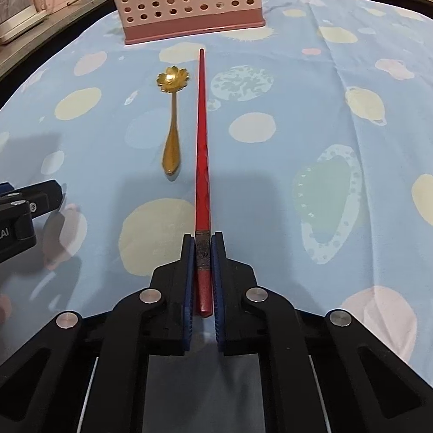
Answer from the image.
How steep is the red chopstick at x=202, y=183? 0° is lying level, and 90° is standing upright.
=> 2°
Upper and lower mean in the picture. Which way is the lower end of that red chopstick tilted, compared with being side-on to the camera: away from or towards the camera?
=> Towards
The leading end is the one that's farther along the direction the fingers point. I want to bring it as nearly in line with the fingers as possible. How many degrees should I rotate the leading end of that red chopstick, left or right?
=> Turn it right by 1°
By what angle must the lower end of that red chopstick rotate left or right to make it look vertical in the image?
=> Turn it left by 1°
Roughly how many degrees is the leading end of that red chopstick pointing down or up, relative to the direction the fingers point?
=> Up by 34°
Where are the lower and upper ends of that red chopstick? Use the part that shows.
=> x=204, y=317 and x=201, y=49
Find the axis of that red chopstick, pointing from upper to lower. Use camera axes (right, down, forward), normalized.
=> x=0.04, y=0.85, z=-0.53
